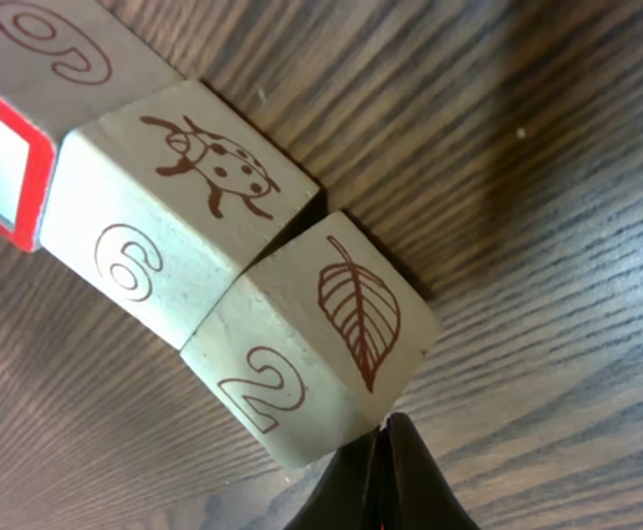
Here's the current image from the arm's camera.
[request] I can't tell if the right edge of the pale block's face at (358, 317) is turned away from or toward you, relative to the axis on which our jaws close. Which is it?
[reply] away
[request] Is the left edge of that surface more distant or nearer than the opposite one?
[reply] nearer
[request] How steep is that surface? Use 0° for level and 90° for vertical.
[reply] 84°
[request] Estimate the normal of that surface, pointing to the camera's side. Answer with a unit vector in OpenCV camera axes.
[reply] (0.52, -0.41, -0.74)
